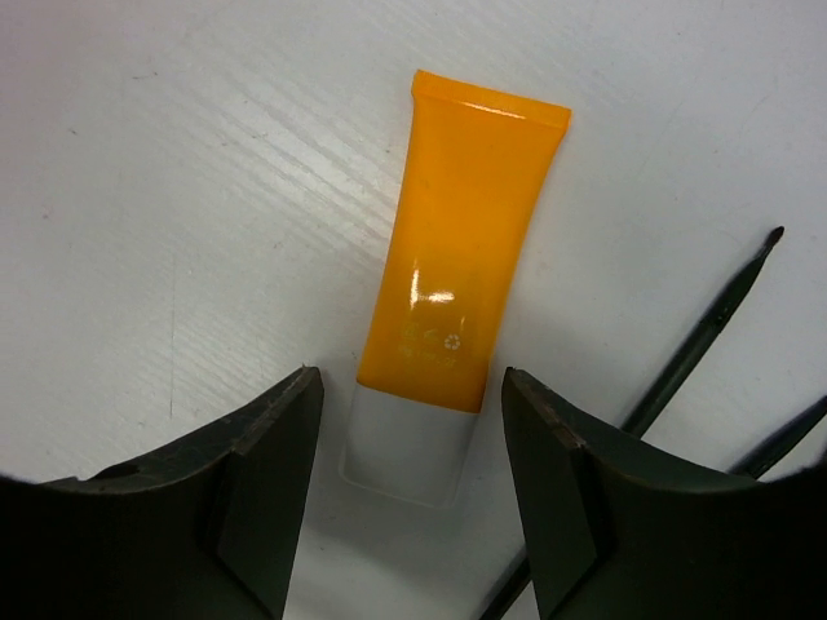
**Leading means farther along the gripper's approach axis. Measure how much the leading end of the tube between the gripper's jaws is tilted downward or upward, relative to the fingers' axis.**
42 deg up

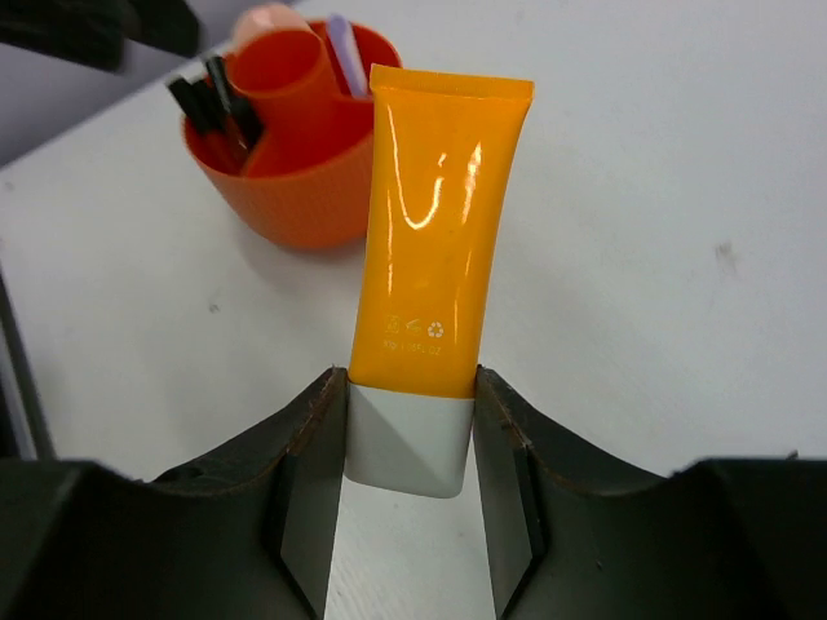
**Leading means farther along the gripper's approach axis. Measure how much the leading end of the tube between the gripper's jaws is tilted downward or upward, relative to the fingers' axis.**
38 deg up

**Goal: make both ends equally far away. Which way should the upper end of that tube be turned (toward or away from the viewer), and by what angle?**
turn it 7 deg toward the viewer

